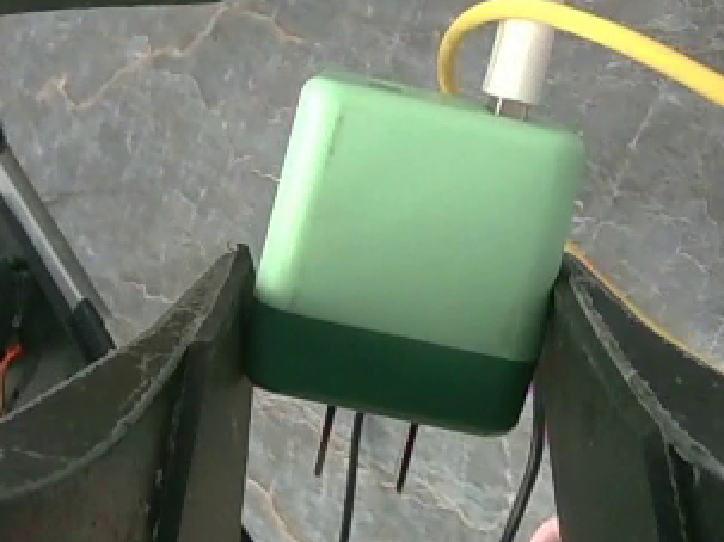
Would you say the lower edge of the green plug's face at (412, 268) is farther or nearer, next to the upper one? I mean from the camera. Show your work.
Normal (right, down, forward): (-0.03, 0.26, -0.96)
Result: farther
